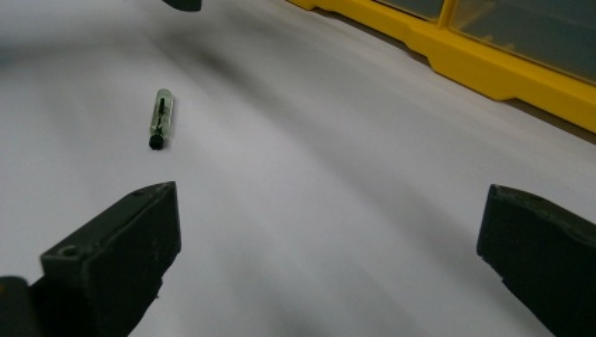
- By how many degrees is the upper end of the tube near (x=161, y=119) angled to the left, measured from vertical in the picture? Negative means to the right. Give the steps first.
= Ends: upper (x=167, y=89); lower (x=155, y=149)
Result: -10
